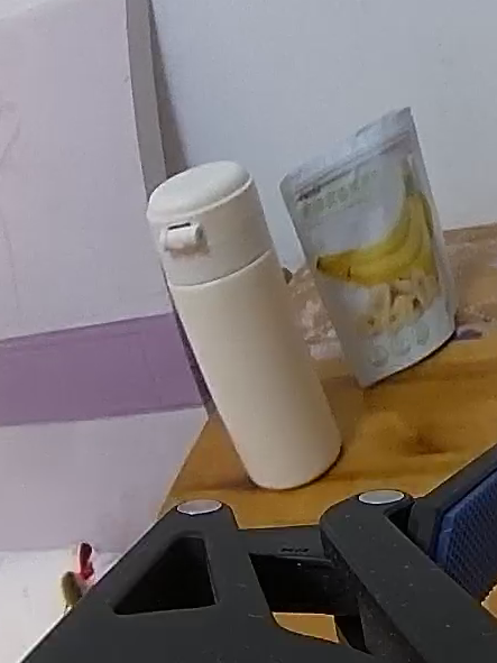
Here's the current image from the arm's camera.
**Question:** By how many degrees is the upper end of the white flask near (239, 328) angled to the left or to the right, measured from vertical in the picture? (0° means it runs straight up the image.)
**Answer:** 22 degrees left

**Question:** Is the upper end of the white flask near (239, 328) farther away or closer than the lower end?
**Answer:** closer

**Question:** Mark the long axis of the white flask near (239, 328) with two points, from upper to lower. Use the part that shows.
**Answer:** (184, 170) and (307, 481)

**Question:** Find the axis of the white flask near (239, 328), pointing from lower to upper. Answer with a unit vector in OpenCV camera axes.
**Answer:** [-0.35, -0.84, -0.43]

